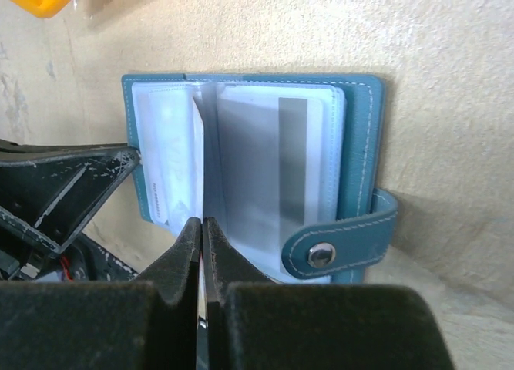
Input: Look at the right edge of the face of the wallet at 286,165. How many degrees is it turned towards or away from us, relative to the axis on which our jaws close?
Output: 46 degrees towards
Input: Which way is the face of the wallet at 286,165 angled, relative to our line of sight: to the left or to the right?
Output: left
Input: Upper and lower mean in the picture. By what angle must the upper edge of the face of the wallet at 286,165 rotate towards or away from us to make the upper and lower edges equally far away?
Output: turn it 20 degrees away from us
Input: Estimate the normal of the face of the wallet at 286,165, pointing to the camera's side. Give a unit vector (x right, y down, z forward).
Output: [-0.62, 0.33, -0.71]
